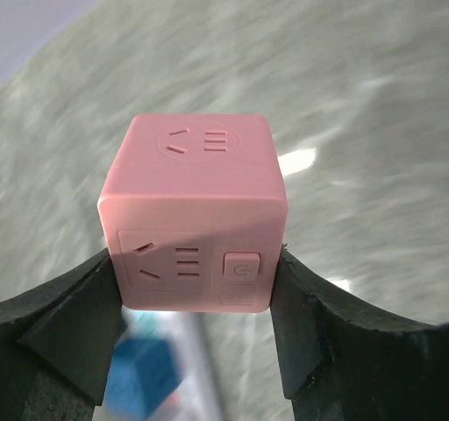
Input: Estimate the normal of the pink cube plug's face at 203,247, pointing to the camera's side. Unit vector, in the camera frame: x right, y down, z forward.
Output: [0.00, 0.60, -0.80]
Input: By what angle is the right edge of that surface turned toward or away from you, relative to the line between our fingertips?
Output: 2° toward.
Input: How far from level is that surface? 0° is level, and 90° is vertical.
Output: 37°.
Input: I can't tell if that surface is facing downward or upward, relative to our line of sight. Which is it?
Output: Down.
